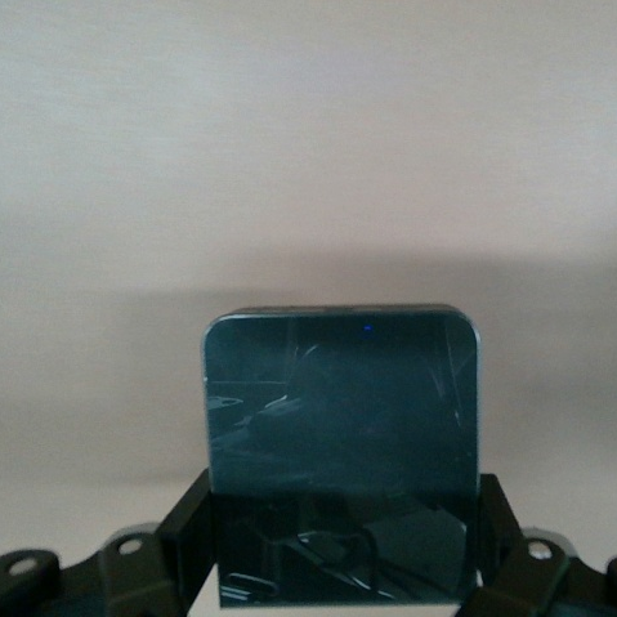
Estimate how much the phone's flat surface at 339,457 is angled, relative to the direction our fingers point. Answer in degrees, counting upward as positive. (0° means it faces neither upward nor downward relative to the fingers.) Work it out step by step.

Normal (right, down, forward): x=-0.14, y=0.06, z=-0.99
Fingers: x=0.15, y=-0.11, z=0.98
Result: 3

